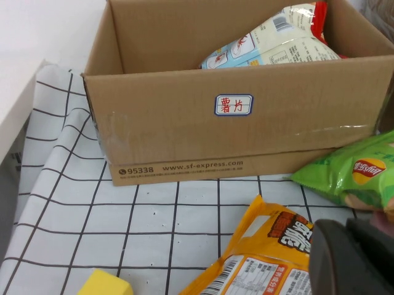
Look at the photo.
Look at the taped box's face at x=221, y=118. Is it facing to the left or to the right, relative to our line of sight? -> Right.
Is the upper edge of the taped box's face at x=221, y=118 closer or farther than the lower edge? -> Closer.
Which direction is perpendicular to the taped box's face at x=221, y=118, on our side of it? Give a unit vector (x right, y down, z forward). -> x=0.08, y=0.67, z=-0.74
